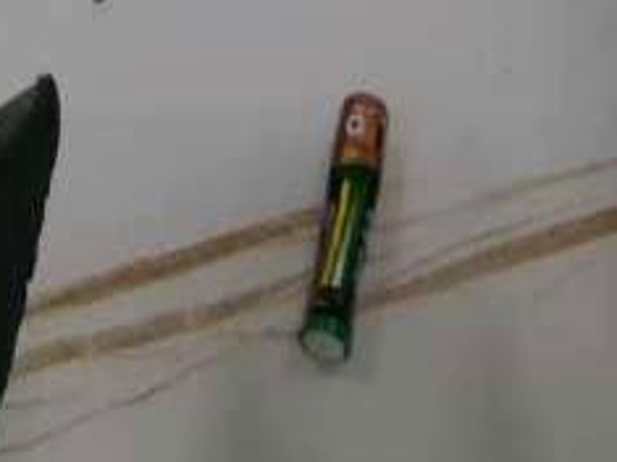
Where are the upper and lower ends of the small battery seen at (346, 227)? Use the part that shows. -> (370, 94) and (322, 361)
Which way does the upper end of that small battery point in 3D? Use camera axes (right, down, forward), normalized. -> (0.23, -0.83, 0.51)
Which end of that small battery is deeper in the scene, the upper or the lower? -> Upper
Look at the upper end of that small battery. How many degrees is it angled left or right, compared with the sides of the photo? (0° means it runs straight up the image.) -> Right by 10 deg
